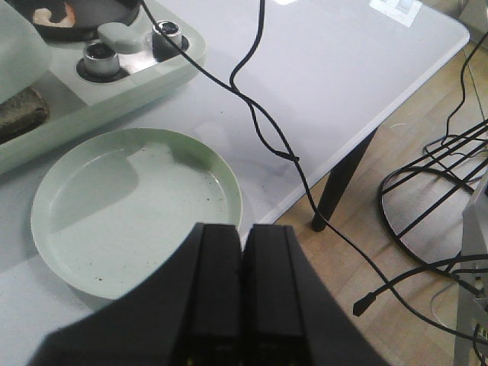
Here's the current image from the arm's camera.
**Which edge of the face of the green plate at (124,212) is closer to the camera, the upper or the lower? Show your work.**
Normal (right, down, forward): x=0.18, y=-0.58, z=-0.80
Result: Lower.

